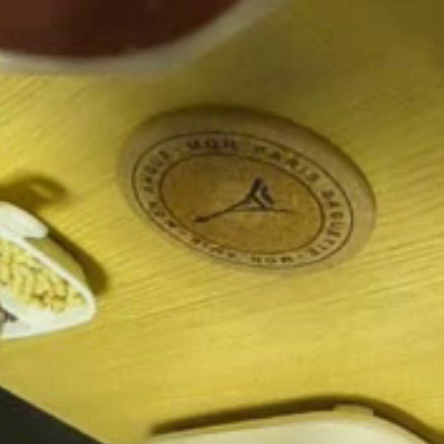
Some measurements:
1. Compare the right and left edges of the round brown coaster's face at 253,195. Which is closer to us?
Right.
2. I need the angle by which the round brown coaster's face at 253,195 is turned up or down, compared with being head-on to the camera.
Down by 52 degrees.
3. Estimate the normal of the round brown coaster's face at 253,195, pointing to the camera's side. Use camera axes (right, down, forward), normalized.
[-0.27, 0.78, -0.56]
